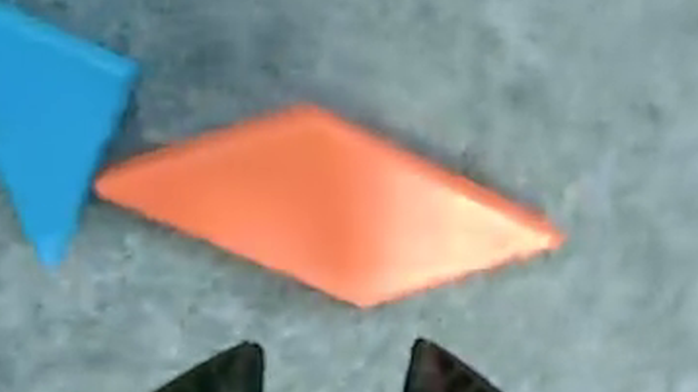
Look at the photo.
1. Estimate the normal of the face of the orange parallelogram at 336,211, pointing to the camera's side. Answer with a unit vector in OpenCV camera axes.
(0.09, 0.33, -0.94)
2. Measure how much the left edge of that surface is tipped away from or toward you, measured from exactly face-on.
4° toward me
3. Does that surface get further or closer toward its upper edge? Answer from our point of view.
closer
